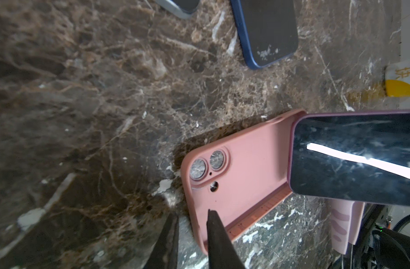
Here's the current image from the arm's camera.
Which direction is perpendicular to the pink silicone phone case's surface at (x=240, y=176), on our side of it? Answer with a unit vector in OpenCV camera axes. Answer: (0.53, 0.08, -0.84)
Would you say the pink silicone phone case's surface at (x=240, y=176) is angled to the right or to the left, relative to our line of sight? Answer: Right
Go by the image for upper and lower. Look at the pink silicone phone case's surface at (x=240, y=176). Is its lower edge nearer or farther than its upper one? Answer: Farther
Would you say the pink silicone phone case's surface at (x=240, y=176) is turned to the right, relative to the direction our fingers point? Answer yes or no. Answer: Yes
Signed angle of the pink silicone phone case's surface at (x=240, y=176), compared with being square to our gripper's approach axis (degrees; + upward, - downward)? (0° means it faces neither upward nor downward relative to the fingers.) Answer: 21
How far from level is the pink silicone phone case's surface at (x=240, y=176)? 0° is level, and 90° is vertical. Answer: 2 degrees
